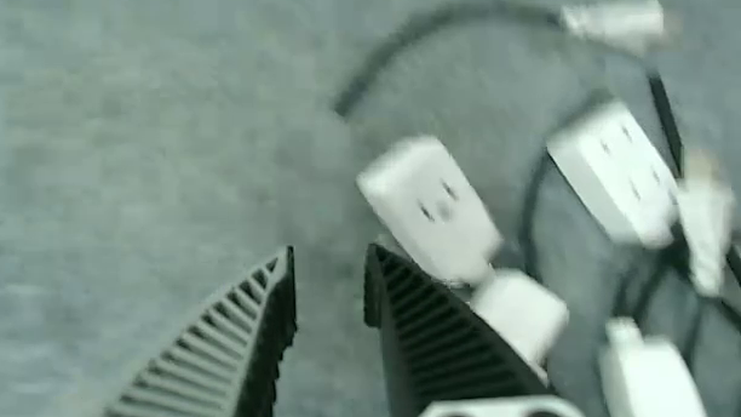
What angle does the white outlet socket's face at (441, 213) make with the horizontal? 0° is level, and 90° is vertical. 17 deg
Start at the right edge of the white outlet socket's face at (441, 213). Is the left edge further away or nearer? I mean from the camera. nearer
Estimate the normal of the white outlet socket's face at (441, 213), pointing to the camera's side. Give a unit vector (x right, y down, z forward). (0.36, -0.06, -0.93)
